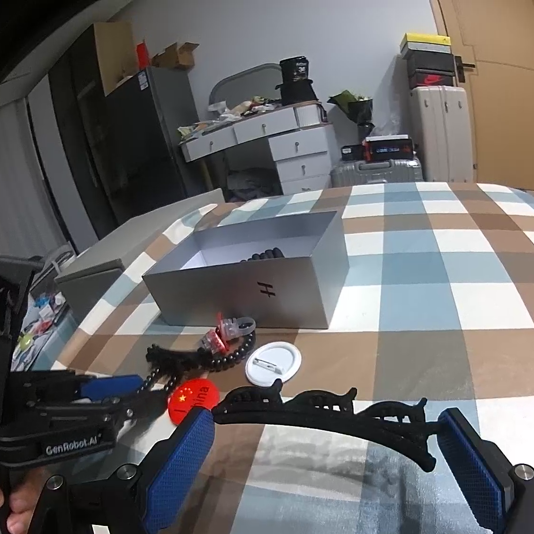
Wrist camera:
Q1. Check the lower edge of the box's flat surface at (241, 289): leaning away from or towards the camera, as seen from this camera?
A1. Away.

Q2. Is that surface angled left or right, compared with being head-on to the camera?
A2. Left.

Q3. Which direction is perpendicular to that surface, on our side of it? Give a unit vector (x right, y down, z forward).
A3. x=-0.37, y=0.50, z=-0.78

